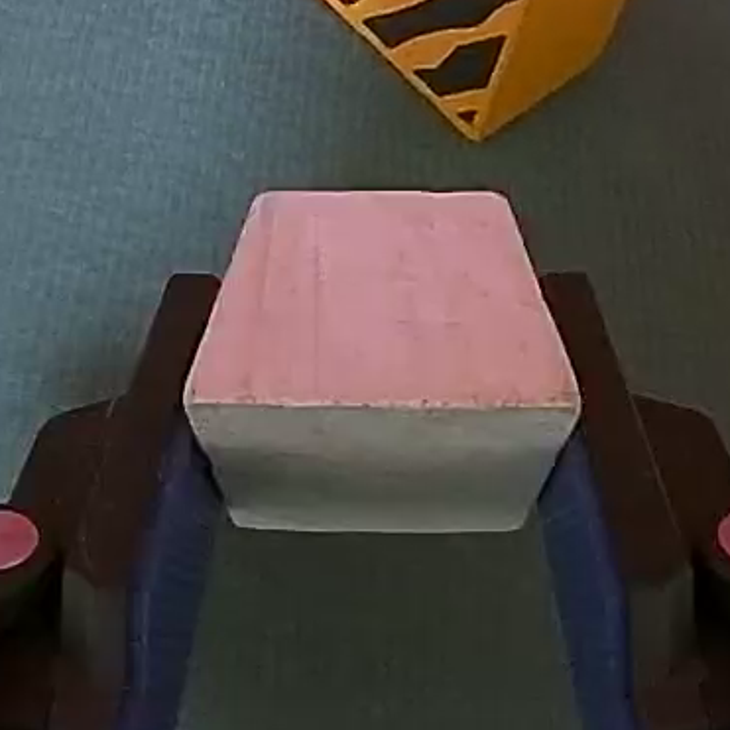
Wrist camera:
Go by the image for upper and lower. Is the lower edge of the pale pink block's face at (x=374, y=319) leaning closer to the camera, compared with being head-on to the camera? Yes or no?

yes

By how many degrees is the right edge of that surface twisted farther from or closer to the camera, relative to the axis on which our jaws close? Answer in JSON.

{"direction": "farther", "degrees": 1}

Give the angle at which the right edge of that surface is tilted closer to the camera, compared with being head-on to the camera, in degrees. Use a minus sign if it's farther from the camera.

-3

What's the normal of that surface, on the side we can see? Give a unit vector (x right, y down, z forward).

[0.02, -0.85, -0.53]

